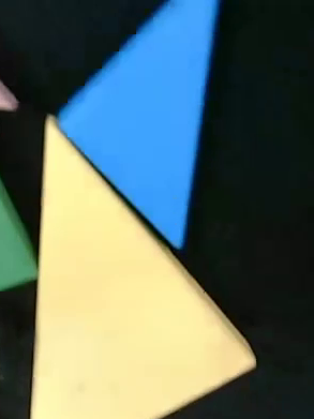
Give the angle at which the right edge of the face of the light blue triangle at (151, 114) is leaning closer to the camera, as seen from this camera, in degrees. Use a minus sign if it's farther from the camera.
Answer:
-6
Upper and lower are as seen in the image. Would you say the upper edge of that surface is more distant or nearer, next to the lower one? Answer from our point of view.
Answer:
nearer
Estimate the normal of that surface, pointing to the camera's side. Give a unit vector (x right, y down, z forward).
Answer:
(0.11, 0.45, -0.89)
